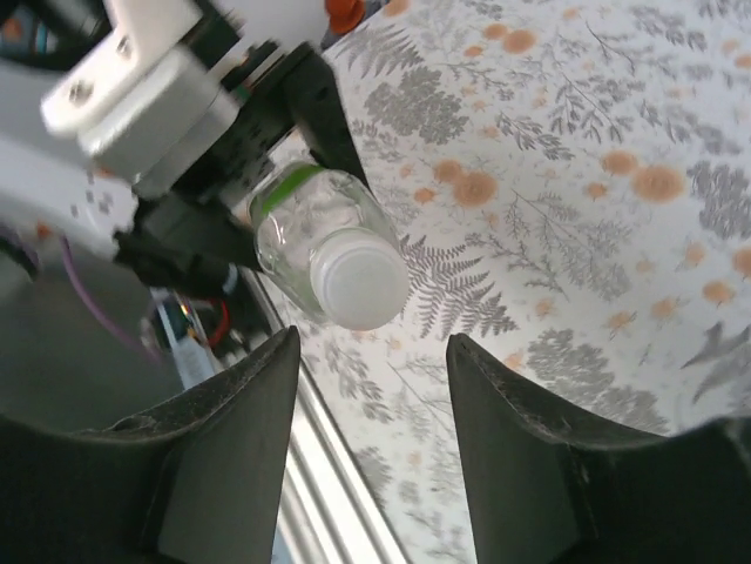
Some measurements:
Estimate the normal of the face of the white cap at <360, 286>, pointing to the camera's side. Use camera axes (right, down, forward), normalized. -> (0.20, 0.18, -0.96)
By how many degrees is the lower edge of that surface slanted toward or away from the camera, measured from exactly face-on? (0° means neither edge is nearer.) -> away by 11°
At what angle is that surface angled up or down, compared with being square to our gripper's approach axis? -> up by 39°
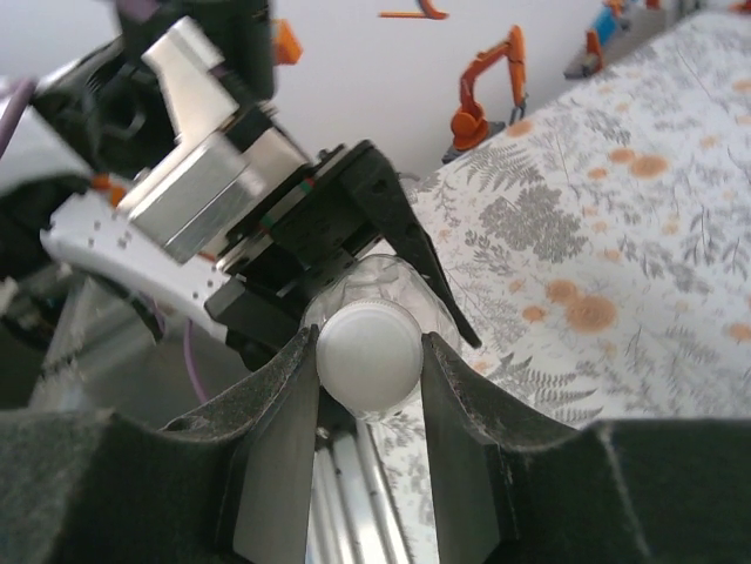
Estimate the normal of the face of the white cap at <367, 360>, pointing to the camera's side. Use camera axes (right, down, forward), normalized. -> (-0.05, 0.14, -0.99)
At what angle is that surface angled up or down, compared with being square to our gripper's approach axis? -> up by 42°
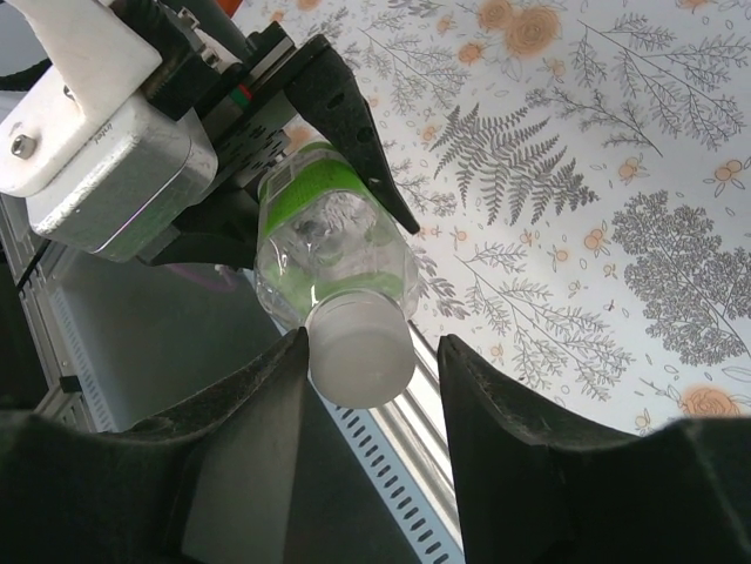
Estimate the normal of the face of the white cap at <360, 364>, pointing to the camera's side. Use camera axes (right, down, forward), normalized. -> (0.10, 0.38, -0.92)
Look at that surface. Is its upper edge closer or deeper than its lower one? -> closer
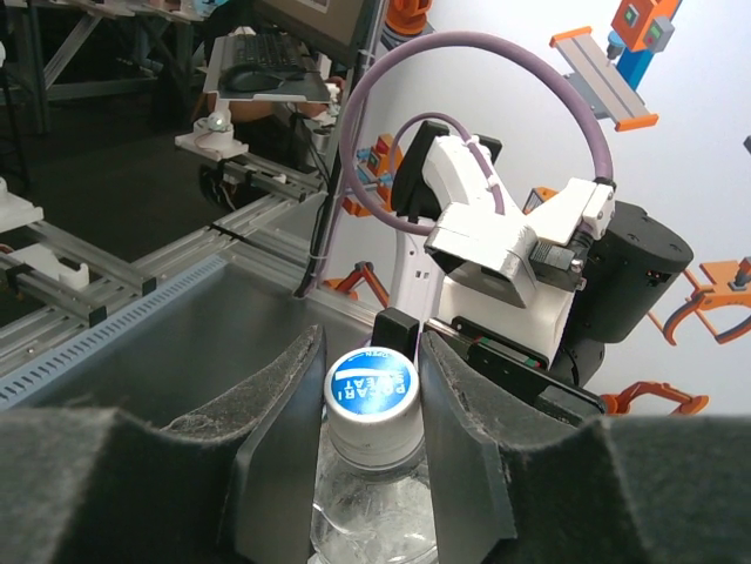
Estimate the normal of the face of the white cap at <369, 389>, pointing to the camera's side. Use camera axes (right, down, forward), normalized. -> (-0.08, -0.73, -0.68)
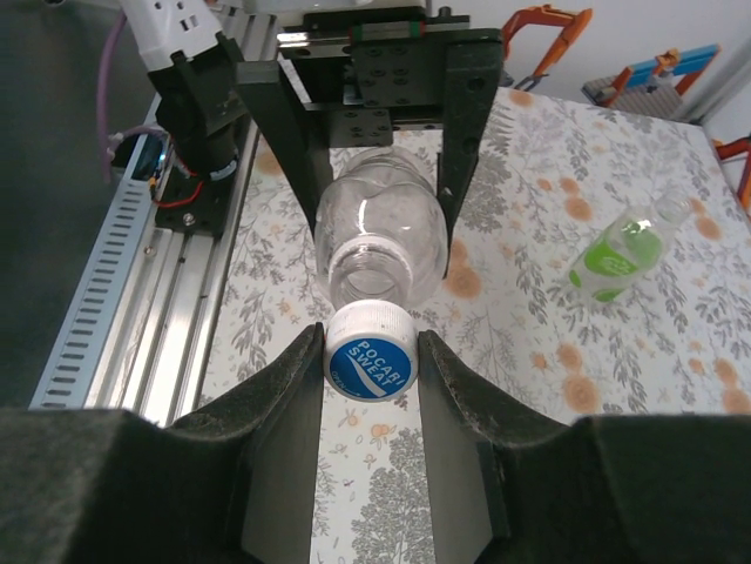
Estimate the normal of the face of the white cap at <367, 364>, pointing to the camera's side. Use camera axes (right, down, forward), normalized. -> (0.01, 0.47, -0.88)
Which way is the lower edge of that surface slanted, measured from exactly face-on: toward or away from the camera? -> away
